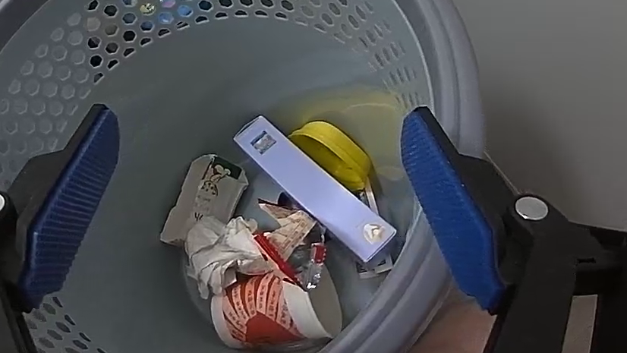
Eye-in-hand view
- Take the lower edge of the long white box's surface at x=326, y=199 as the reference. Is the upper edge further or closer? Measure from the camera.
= further
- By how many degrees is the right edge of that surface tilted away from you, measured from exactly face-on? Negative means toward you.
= -6
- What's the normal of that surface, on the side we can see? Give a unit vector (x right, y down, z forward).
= x=-0.12, y=-0.35, z=-0.93
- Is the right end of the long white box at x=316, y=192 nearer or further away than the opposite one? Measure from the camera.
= nearer
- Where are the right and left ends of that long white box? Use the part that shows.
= x=390, y=256 and x=244, y=124
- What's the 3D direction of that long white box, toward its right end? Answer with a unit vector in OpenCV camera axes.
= x=0.69, y=0.64, z=-0.33
